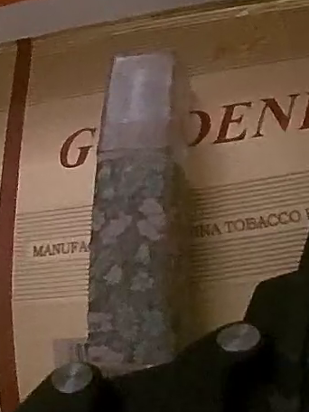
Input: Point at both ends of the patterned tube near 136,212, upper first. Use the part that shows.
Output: 153,50 and 134,374
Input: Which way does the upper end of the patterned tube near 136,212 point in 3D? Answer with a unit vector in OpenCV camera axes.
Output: x=0.06, y=-0.92, z=0.40
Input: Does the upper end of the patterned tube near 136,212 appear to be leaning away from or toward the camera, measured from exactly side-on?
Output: away from the camera
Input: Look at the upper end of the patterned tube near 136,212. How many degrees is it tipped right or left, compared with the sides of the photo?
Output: right by 3 degrees
